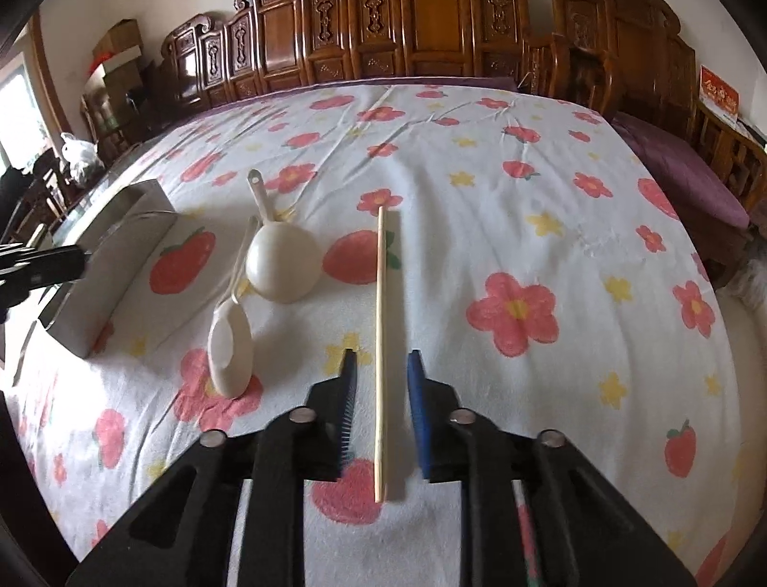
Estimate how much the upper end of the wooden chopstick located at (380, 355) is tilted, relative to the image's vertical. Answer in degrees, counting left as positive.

-1

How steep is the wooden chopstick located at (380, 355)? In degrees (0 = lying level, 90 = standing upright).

0°

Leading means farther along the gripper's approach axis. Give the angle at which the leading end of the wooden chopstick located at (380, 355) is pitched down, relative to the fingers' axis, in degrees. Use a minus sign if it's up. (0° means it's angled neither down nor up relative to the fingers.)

-37

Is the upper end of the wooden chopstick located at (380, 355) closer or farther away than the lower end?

farther away

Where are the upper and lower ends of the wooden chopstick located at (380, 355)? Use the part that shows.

(382, 206) and (379, 502)

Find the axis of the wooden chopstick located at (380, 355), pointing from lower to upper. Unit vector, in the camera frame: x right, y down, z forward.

(0.00, -0.80, 0.60)

